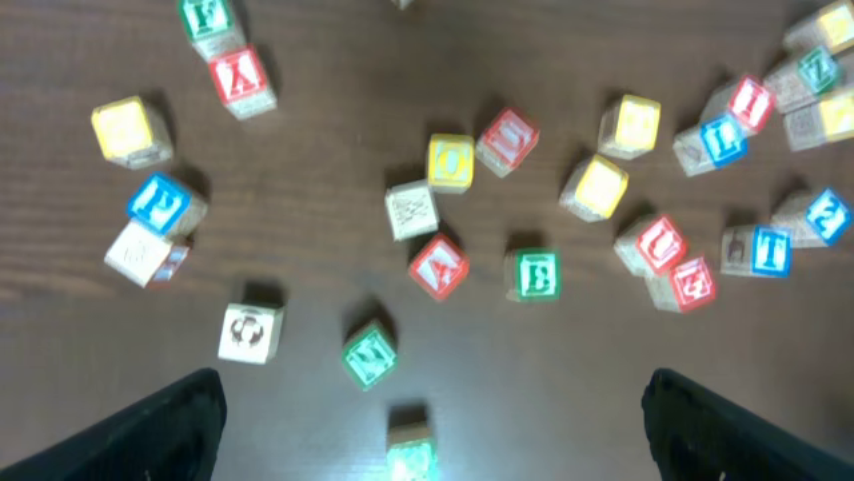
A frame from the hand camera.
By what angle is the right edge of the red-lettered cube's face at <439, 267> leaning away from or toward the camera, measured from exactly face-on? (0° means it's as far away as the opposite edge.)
6° away
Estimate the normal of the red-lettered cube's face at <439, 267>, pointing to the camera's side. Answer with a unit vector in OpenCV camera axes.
x=0.08, y=-0.06, z=-1.00
